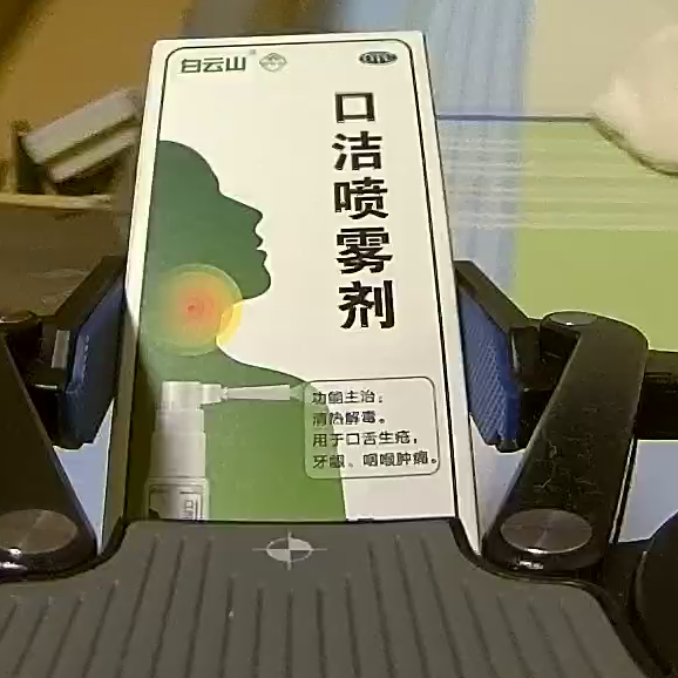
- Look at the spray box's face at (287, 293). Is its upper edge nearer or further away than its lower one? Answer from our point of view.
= further away
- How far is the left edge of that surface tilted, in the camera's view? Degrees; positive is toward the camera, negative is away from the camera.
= -4
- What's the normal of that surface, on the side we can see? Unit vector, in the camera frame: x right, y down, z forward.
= [-0.01, -0.40, -0.91]
